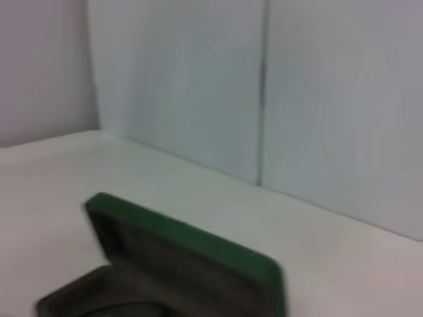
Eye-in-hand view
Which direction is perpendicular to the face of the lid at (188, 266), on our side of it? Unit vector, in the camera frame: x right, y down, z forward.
(-0.57, 0.59, -0.57)
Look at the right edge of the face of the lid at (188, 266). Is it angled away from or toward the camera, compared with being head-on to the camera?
toward the camera
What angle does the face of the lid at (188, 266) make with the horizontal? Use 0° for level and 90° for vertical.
69°
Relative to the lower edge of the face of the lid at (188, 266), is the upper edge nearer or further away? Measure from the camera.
nearer
